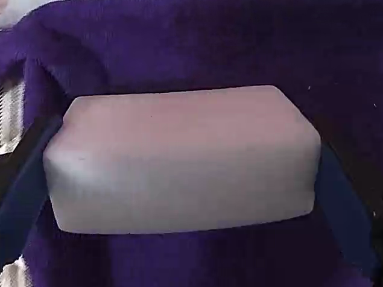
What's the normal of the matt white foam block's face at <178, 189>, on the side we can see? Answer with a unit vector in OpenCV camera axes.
(0.06, 0.45, -0.89)
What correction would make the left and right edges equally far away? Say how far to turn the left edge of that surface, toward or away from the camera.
turn it 2° away from the camera
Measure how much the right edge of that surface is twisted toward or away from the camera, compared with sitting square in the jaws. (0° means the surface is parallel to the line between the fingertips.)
2° away
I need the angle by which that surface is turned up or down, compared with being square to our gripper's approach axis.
8° up
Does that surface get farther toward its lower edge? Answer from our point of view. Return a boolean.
true
